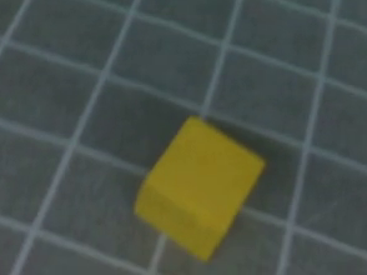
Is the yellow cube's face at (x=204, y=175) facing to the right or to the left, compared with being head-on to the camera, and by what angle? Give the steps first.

Normal (right, down, forward): x=0.16, y=-0.44, z=-0.88
Result: 12 degrees right

